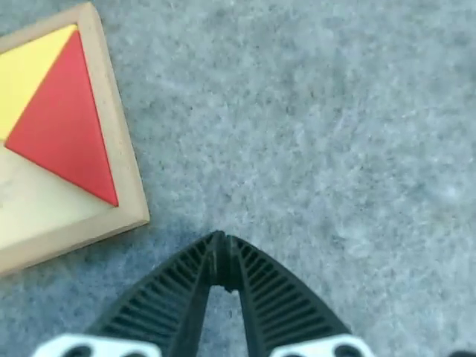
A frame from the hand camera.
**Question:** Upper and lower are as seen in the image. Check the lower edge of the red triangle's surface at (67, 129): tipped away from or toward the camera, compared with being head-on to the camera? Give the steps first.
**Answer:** Normal (right, down, forward): x=-0.16, y=-0.23, z=-0.96
Result: Toward the camera.

